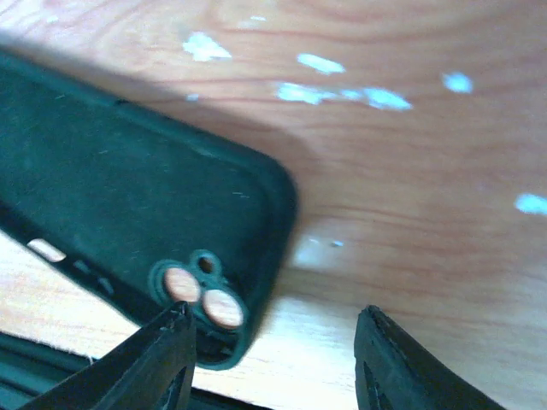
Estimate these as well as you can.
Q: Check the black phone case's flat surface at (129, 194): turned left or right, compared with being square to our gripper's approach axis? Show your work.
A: Normal (right, down, forward): [-0.41, 0.29, -0.87]
Fingers: [0.01, -0.47, 0.88]
Result: Left.
